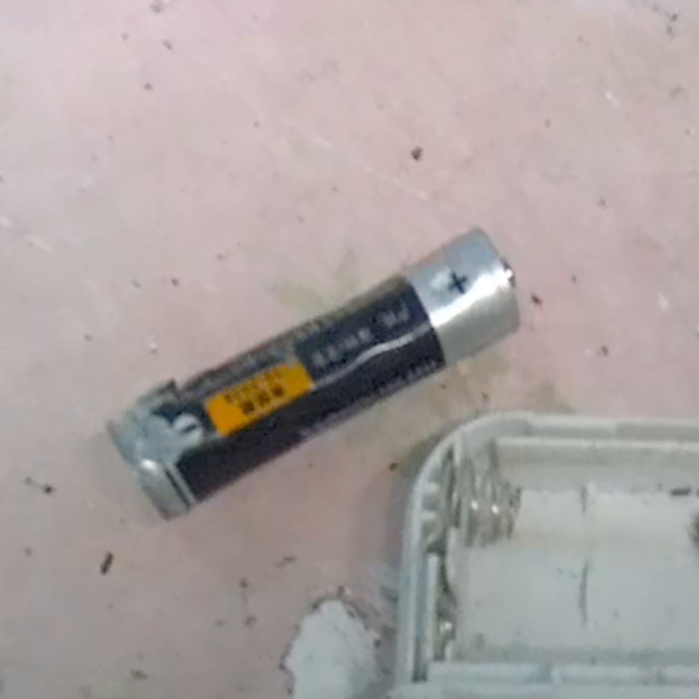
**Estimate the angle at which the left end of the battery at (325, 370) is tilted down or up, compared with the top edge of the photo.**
27° down

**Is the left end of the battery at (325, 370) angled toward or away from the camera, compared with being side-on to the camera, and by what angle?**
6° toward the camera

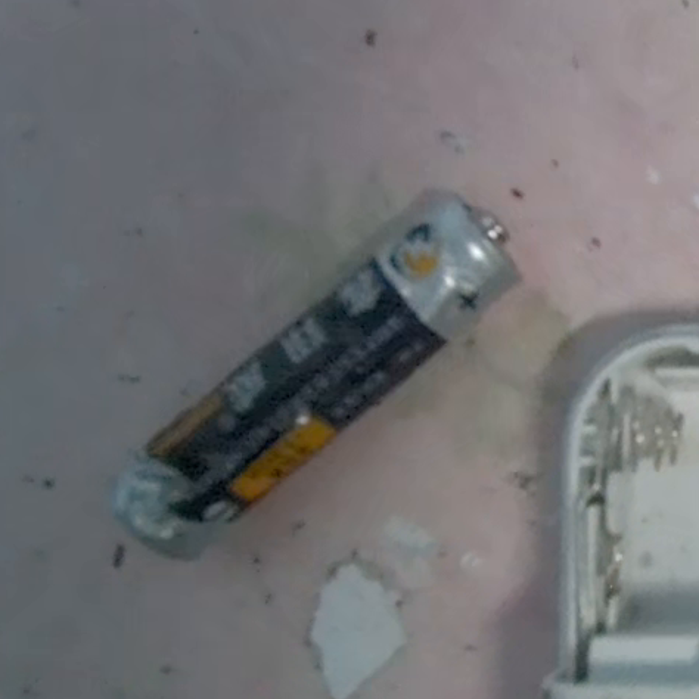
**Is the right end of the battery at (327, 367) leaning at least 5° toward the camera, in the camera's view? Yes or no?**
Yes

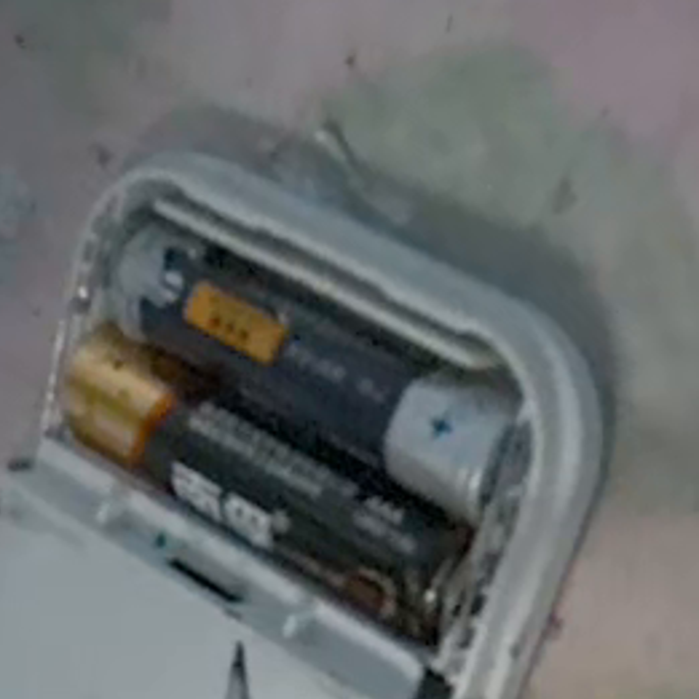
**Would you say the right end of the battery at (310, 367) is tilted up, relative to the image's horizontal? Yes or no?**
No

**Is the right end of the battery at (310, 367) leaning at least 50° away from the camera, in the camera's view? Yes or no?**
No

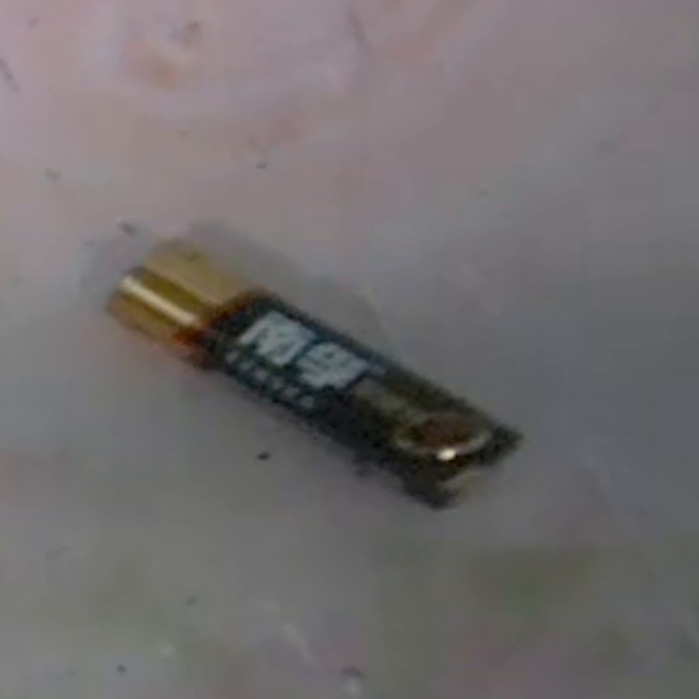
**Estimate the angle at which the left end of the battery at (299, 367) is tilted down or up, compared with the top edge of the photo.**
30° up

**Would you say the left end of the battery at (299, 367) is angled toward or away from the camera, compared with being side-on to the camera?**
Away from the camera

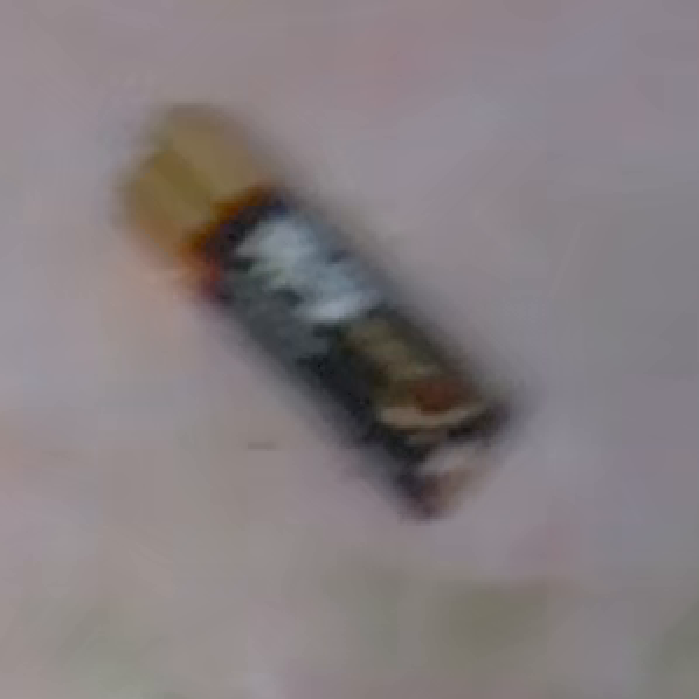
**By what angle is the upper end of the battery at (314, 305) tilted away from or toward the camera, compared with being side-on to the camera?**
23° away from the camera

